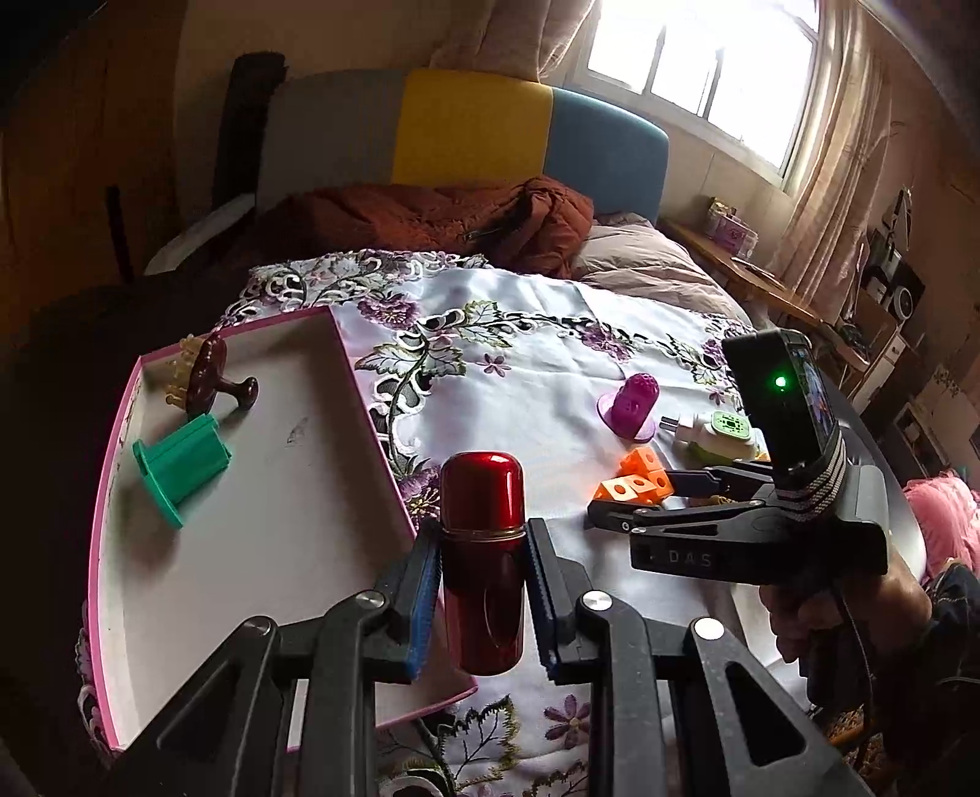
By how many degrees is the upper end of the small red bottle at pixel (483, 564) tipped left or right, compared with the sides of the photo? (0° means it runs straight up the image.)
1° left
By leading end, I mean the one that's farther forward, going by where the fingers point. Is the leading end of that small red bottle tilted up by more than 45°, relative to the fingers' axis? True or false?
True
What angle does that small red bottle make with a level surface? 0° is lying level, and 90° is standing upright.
35°
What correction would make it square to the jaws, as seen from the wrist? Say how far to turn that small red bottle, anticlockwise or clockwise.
Turn it 1° clockwise
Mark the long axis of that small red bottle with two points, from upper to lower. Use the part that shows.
(481, 451) and (485, 675)
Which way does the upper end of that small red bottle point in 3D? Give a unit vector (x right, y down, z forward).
[-0.02, -0.98, 0.21]
